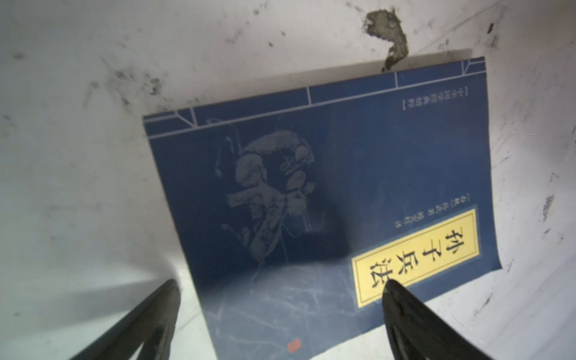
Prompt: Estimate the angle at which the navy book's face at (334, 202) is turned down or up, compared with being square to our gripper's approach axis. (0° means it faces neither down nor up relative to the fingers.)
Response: Up by 17 deg.

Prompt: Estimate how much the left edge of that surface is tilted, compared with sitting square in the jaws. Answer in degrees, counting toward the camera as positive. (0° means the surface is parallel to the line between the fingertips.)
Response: 15

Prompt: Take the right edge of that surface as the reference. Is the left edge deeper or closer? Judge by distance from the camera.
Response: Closer.

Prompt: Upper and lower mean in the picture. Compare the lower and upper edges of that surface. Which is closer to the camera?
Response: Upper.

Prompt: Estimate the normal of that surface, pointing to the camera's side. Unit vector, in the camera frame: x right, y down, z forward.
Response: [0.29, 0.17, -0.94]

